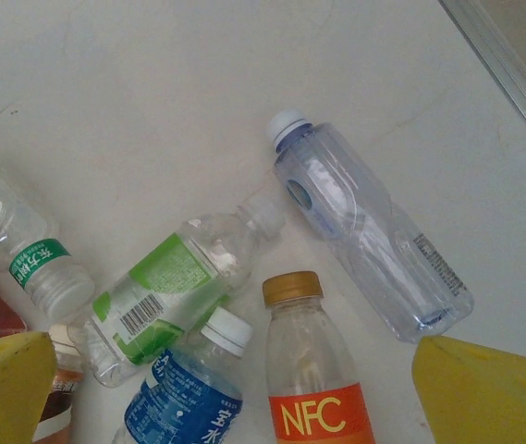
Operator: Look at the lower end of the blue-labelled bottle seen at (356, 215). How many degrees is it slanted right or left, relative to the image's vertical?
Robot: Right by 38°
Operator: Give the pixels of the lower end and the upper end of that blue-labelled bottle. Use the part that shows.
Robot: (445, 330) and (277, 115)
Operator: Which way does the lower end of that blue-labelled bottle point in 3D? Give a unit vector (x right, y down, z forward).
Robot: x=0.55, y=0.80, z=-0.25
